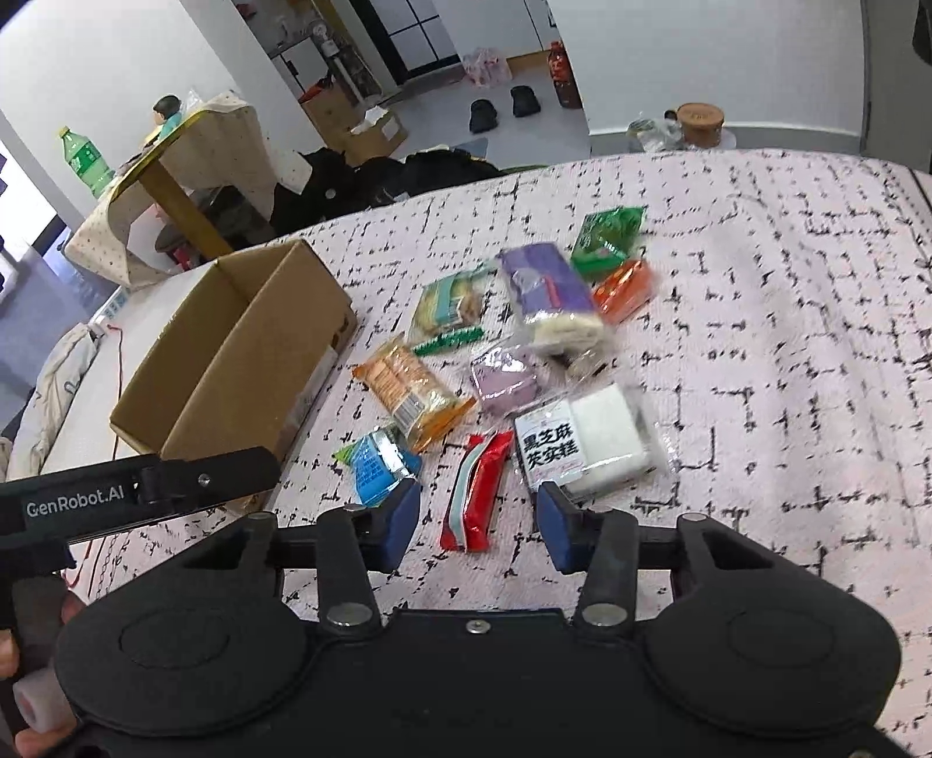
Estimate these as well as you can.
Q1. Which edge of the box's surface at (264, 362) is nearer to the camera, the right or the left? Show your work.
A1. Normal (right, down, forward): x=0.82, y=0.02, z=-0.57
Result: Left.

